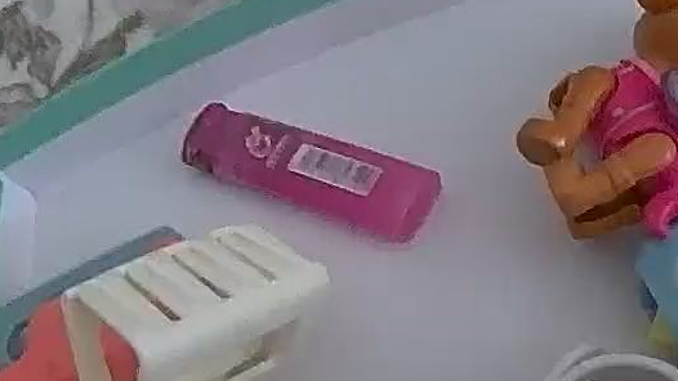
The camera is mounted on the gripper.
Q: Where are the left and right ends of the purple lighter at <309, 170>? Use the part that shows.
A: <187, 131> and <431, 212>
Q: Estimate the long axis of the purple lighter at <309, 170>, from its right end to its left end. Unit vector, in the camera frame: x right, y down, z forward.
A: [-0.78, -0.28, 0.56]
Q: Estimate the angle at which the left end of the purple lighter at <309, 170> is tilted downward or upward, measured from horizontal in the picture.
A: Up by 18°
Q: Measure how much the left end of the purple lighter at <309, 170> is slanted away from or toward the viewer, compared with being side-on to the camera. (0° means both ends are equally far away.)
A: Away by 37°
